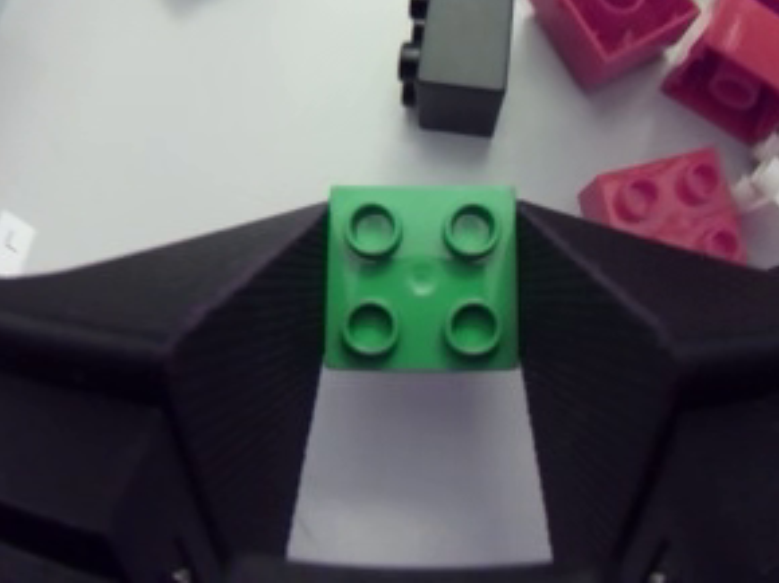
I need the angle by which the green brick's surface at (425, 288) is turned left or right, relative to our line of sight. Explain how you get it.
Normal (right, down, forward): x=-0.05, y=-0.01, z=-1.00
Result: 0 deg
